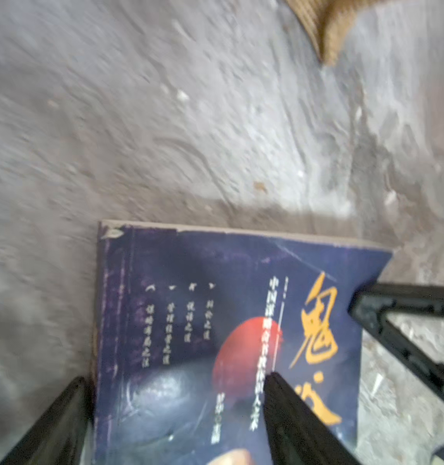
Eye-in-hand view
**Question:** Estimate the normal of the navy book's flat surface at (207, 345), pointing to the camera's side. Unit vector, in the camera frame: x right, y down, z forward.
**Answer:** (0.59, 0.11, -0.80)

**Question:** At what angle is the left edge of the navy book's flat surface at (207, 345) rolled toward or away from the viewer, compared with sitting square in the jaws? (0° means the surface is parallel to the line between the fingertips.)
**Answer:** 27° toward the viewer

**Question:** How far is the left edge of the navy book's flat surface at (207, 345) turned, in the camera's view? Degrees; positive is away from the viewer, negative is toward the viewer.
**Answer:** -36

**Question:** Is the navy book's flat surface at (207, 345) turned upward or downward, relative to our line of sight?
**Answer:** downward

